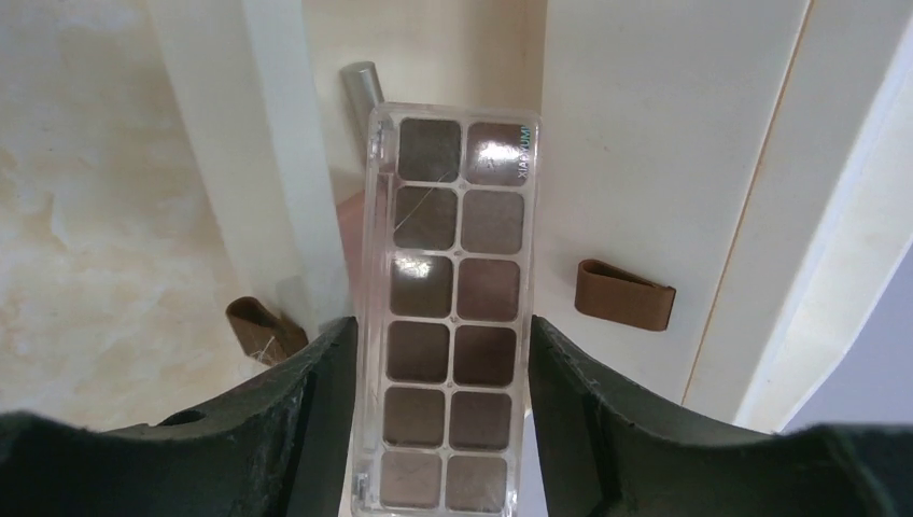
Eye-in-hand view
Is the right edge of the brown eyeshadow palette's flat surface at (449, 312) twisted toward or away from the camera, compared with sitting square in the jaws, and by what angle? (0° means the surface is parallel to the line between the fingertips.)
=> toward the camera by 1 deg
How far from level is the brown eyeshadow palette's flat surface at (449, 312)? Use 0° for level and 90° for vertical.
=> 51 deg
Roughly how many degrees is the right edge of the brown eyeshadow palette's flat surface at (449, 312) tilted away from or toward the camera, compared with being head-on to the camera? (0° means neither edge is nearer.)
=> toward the camera by 1 deg
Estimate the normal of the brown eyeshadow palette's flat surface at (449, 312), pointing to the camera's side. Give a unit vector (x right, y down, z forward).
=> [-0.01, 0.06, -1.00]
